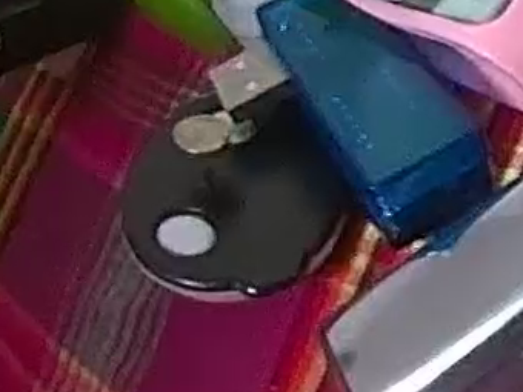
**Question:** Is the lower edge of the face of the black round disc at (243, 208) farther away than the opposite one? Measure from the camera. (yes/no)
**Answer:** no

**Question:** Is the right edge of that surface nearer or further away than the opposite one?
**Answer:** nearer

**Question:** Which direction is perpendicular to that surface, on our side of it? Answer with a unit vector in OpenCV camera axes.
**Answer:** x=-0.19, y=-0.48, z=-0.86

